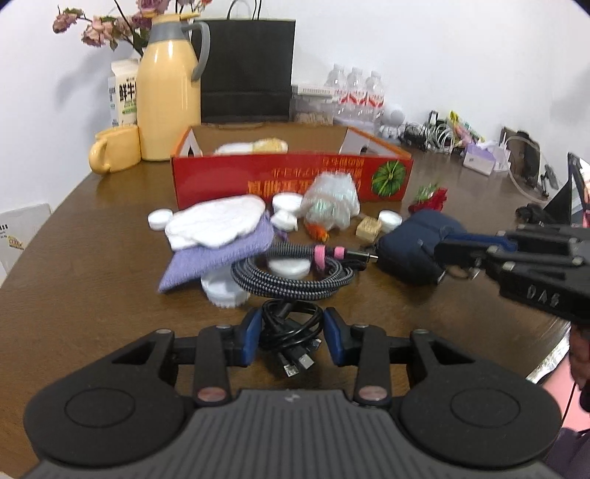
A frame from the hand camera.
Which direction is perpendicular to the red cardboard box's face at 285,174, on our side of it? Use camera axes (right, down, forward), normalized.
[0.26, 0.58, -0.77]
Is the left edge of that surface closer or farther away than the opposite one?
Closer.
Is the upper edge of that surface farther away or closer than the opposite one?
Closer.
